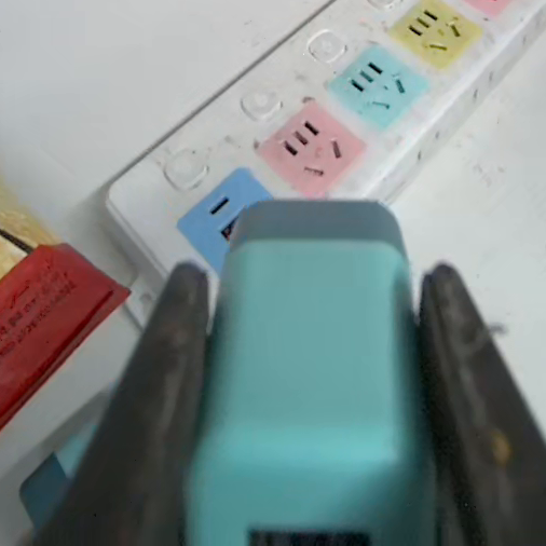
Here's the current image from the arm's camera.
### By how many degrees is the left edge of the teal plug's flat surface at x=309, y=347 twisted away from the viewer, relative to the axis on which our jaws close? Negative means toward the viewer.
5

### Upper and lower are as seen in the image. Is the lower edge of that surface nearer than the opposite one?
Yes

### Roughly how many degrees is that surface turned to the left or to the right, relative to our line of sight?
Left by 7°

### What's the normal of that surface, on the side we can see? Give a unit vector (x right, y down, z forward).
[-0.10, -0.75, -0.65]

